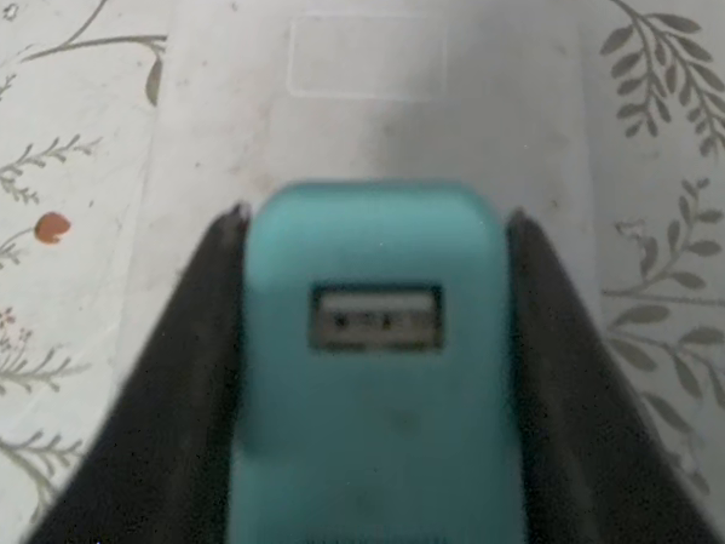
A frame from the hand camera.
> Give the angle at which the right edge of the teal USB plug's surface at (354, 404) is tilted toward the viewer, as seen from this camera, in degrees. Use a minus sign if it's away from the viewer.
1
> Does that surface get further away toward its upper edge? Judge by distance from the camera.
No.
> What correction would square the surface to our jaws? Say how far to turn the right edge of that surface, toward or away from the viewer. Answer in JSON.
{"turn": "none", "degrees": 0}
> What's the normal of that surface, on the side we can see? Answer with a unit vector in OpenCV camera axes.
[-0.01, 0.08, -1.00]
